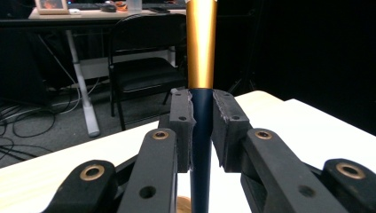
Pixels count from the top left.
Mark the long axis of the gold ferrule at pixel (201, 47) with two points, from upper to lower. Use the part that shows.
(202, 0) and (200, 88)
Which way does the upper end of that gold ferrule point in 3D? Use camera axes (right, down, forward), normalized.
x=0.02, y=-0.99, z=-0.10
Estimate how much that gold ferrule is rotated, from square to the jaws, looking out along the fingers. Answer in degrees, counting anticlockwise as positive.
-1
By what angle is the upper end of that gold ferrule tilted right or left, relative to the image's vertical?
2 deg right
